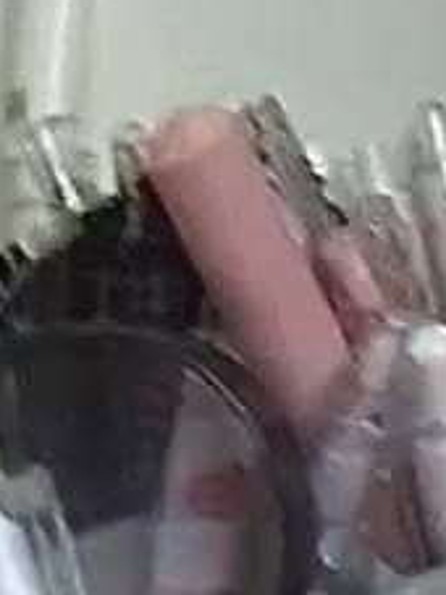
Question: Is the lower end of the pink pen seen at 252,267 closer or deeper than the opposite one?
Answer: deeper

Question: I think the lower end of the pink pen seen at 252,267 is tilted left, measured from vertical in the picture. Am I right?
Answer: no

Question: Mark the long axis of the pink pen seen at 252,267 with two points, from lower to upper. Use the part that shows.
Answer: 331,421 and 175,113

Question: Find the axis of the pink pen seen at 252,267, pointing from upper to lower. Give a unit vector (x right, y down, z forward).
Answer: x=0.46, y=0.81, z=0.36

